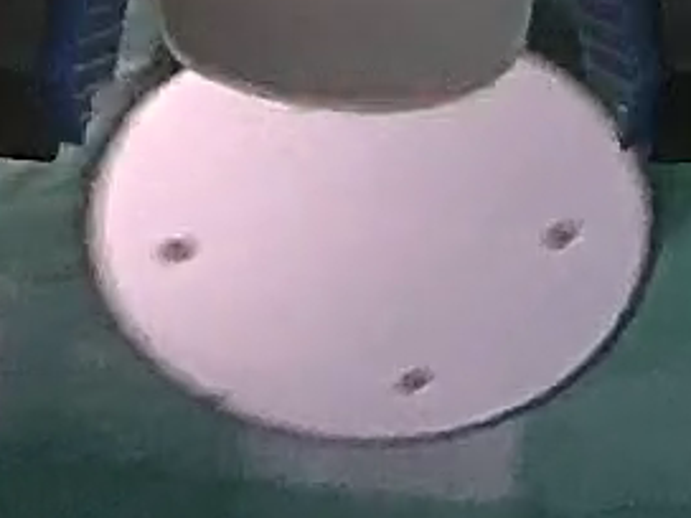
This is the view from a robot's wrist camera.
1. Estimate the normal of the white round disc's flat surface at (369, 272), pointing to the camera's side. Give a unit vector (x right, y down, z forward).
[-0.05, 0.52, -0.85]
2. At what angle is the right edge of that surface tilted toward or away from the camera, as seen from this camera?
2 degrees toward.
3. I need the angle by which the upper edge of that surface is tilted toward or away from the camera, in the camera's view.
32 degrees toward.
